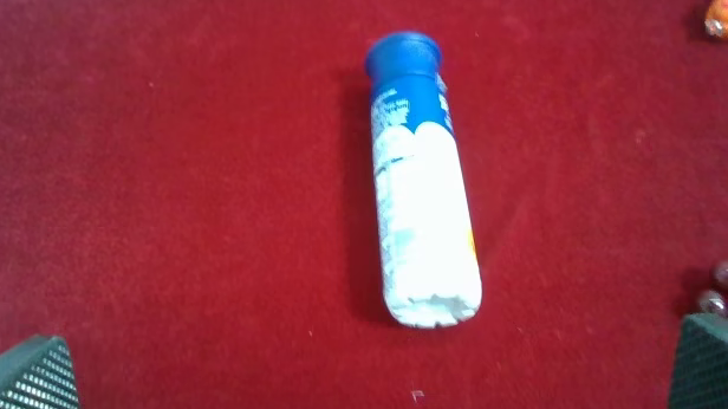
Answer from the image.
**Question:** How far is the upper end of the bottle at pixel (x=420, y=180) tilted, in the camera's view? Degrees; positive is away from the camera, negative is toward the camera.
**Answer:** 35

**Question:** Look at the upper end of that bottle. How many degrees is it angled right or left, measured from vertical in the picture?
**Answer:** 8° left

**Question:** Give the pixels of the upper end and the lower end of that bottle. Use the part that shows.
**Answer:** (x=400, y=32) and (x=440, y=326)

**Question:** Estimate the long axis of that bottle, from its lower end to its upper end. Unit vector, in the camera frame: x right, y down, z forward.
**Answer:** (-0.07, -0.84, 0.53)

